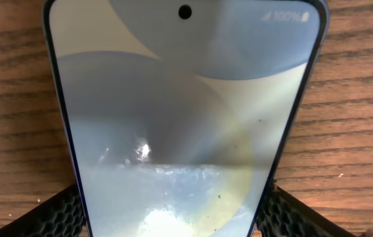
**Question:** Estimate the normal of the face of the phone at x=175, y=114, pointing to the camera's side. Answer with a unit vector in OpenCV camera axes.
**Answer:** (0.06, 0.46, -0.89)

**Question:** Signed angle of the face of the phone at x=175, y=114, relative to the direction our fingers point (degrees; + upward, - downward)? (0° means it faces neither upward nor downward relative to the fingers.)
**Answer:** -1

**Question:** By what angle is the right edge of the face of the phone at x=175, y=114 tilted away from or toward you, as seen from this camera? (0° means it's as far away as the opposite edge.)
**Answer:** Away from me by 1 degree.

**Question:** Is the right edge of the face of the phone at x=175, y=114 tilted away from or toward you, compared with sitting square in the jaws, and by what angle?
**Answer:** Toward me by 2 degrees.

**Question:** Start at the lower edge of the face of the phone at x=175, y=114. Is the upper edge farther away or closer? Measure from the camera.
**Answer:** Closer.

